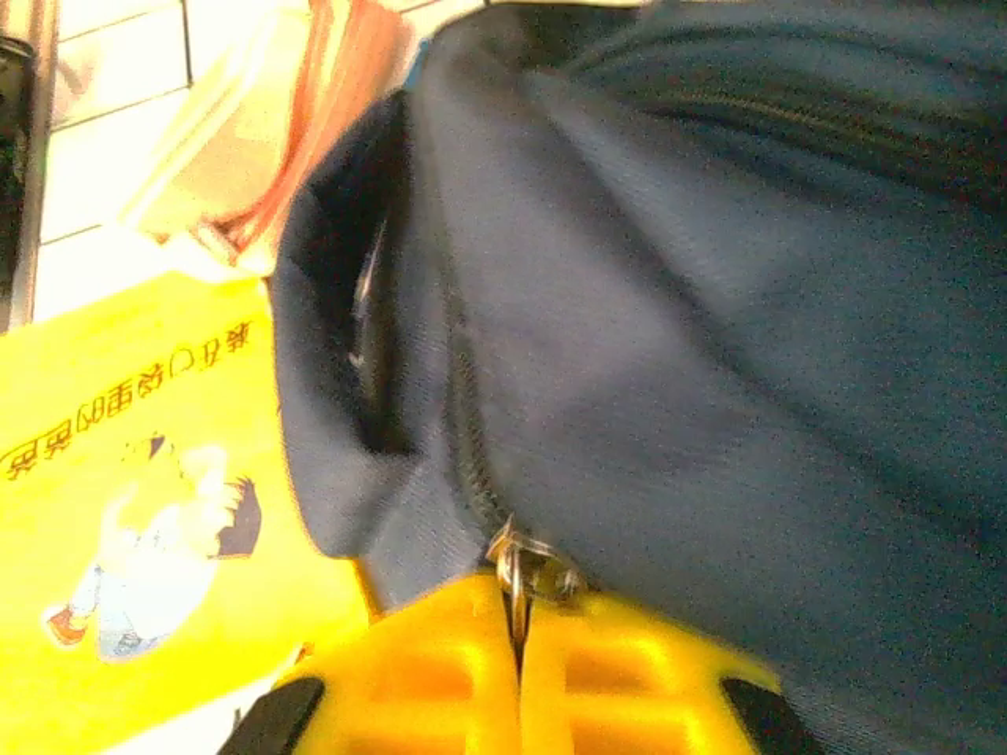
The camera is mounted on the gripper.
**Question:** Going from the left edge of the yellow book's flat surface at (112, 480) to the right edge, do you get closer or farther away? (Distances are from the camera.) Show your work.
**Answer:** Normal (right, down, forward): x=-0.11, y=-0.44, z=-0.89
Result: closer

